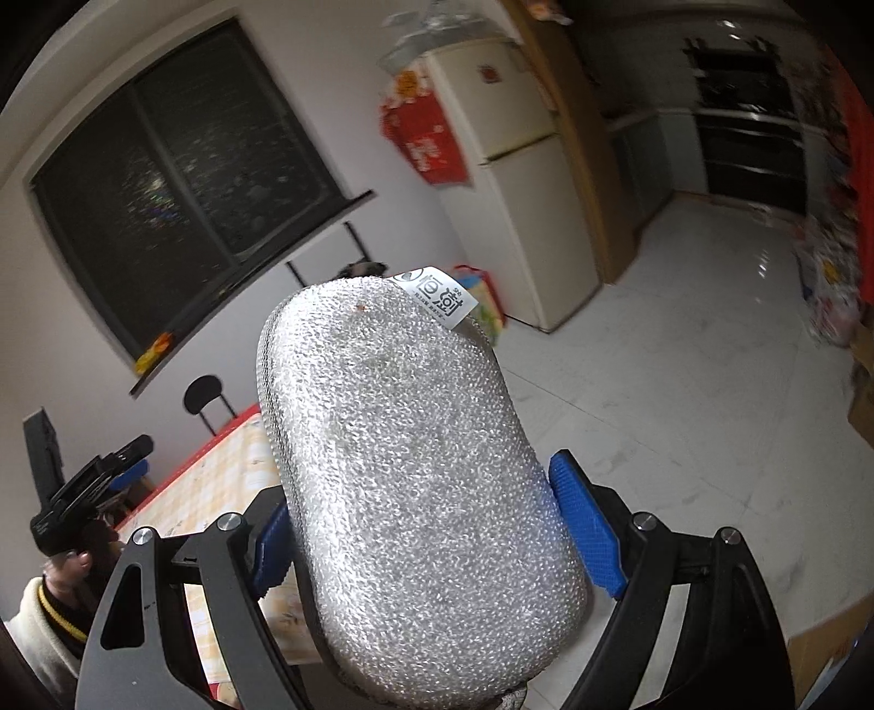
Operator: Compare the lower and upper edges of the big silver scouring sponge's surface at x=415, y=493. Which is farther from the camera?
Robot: Upper.
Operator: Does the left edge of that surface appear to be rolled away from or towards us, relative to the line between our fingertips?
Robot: Towards.
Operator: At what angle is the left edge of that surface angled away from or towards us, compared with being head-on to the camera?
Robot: 12° towards.
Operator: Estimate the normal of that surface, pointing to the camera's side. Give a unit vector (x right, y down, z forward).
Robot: x=0.27, y=-0.54, z=-0.79
